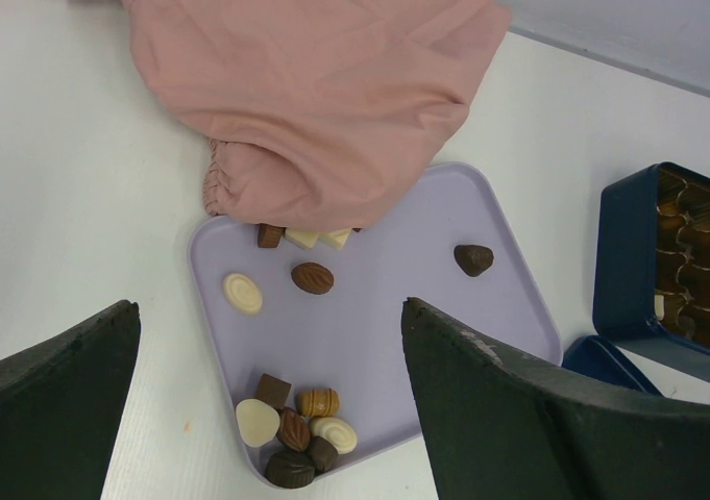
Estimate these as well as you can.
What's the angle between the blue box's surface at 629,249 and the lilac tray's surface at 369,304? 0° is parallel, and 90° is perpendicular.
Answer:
88 deg
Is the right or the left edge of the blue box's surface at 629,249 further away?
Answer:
left
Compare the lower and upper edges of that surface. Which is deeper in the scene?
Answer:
upper
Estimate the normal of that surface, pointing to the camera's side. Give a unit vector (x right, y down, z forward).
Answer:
[-0.89, -0.37, -0.27]
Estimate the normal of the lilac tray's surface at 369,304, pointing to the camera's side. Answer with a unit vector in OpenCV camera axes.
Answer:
[0.36, -0.30, -0.88]
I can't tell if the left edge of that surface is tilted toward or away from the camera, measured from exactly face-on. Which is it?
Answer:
toward
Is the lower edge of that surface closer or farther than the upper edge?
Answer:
closer
